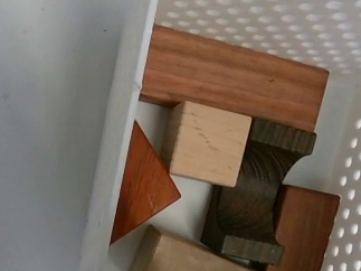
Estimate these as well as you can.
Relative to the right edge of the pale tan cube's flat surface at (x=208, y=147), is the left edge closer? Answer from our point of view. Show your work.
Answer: Normal (right, down, forward): [0.25, -0.04, -0.97]
Result: Yes
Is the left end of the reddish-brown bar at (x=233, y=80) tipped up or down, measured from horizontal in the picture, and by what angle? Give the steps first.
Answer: Ends: left (x=146, y=62); right (x=324, y=99)
Result: 12 deg up
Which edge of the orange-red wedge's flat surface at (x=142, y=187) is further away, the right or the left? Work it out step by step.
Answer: Normal (right, down, forward): [0.26, -0.03, -0.96]
Result: The right edge
